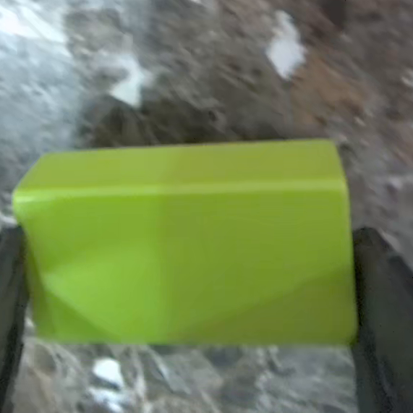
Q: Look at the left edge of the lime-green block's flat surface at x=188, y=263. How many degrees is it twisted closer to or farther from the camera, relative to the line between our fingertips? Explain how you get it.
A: Normal (right, down, forward): [-0.08, 0.56, -0.83]
Line between the fingertips: [1.00, 0.00, 0.04]
Result: 6° farther from the camera.
